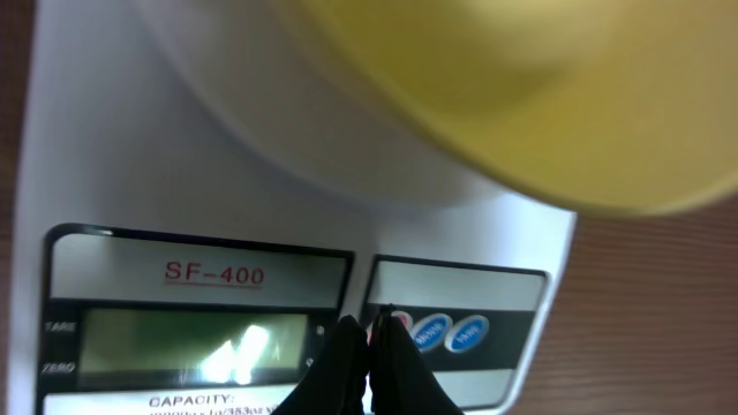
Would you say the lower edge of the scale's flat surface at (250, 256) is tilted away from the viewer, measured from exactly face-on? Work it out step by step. Normal (right, down, forward): [0.33, 0.26, -0.91]
Result: yes
